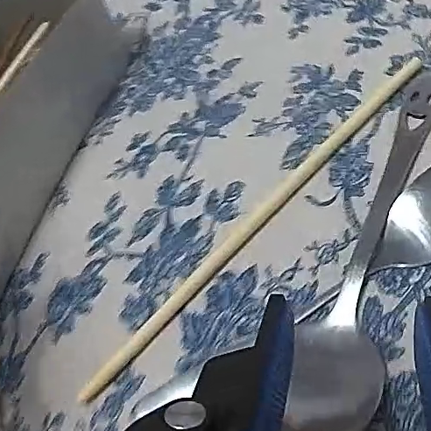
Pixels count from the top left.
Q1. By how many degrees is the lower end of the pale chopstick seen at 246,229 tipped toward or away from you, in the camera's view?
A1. 11° toward me

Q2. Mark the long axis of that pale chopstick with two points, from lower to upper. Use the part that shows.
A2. 81,402 and 418,60

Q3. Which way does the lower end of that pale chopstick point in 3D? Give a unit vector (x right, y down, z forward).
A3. [-0.71, 0.69, -0.14]

